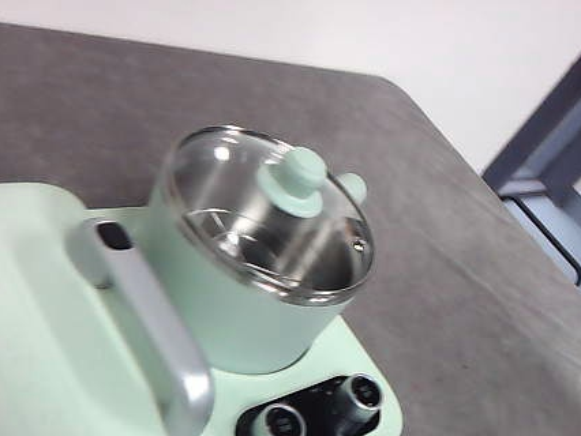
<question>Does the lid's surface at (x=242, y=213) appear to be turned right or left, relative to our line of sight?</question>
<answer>Right.</answer>
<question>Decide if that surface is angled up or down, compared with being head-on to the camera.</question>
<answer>Up.</answer>
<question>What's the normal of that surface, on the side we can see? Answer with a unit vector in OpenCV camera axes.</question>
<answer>[0.45, -0.63, -0.64]</answer>
